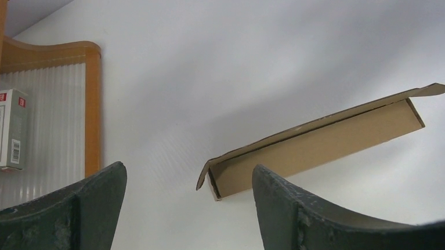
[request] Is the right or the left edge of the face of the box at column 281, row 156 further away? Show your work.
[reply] Normal (right, down, forward): (0.07, -0.06, -1.00)
Result: right
